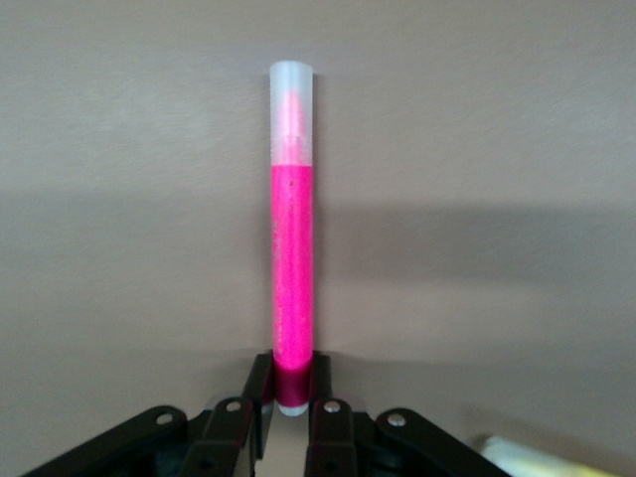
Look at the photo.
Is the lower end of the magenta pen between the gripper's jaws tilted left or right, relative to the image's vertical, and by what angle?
Right by 1 degree
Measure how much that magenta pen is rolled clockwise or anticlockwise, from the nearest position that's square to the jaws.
0 degrees
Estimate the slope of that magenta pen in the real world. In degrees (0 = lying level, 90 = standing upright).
3 degrees
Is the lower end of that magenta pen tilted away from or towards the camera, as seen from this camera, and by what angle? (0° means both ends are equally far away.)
Away by 8 degrees
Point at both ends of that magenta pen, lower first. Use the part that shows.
(295, 415) and (290, 61)
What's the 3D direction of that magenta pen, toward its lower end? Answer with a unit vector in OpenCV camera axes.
[0.01, 0.99, 0.11]
